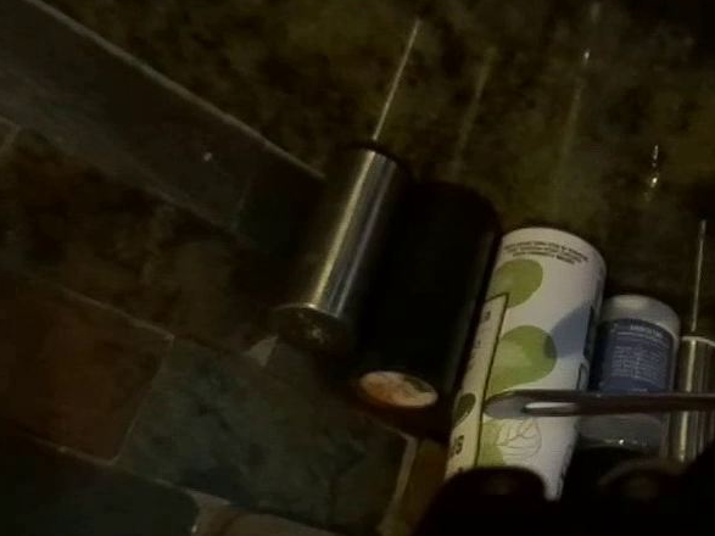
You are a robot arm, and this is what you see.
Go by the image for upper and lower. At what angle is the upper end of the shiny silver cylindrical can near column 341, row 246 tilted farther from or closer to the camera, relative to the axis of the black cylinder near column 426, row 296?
2 degrees farther from the camera
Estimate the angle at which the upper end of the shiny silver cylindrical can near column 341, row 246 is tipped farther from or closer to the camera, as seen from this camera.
34 degrees farther from the camera
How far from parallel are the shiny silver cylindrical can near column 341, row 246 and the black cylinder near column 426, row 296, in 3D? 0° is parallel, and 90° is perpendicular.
4 degrees
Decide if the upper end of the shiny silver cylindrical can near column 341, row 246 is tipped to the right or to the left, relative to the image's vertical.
to the right
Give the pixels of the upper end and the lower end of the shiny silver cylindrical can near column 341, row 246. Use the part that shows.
column 372, row 143 and column 309, row 349
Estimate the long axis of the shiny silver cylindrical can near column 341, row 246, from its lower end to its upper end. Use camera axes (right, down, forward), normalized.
x=0.23, y=-0.81, z=0.54
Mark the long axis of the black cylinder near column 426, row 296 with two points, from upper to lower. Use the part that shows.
column 446, row 183 and column 406, row 409
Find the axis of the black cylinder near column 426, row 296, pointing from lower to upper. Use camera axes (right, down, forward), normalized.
x=0.18, y=-0.84, z=0.50
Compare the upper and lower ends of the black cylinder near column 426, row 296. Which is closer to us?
the lower end
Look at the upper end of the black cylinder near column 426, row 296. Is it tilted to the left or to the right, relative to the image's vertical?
to the right
